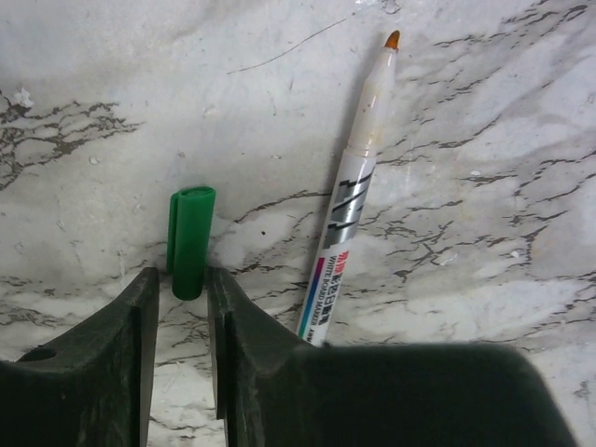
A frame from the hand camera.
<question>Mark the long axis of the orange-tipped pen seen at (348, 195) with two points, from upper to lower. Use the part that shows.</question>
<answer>(393, 30) and (307, 343)</answer>
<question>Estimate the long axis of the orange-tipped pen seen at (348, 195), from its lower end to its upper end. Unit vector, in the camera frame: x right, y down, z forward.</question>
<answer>(0.21, -0.91, -0.35)</answer>
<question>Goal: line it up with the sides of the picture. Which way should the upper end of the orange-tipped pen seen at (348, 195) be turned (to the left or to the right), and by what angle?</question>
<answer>turn it left by 15°</answer>
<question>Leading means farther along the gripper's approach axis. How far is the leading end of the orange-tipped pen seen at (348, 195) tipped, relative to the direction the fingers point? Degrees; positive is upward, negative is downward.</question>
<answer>63</answer>
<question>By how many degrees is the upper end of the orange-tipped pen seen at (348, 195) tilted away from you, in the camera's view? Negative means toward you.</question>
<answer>-18</answer>
